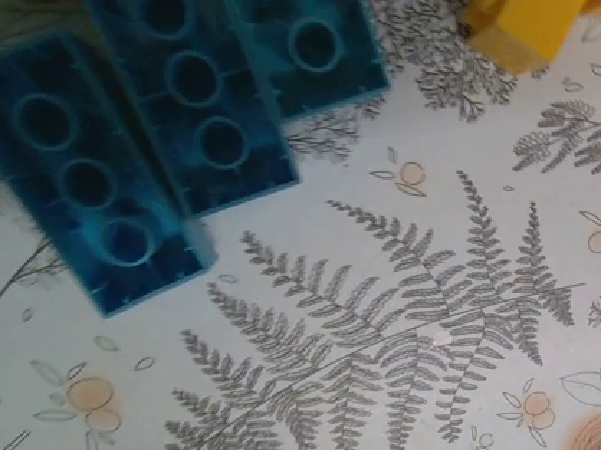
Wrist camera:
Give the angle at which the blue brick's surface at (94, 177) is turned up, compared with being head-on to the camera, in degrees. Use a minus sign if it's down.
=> -6
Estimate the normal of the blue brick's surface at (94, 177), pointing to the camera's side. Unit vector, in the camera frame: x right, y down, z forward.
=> (-0.04, 0.15, -0.99)
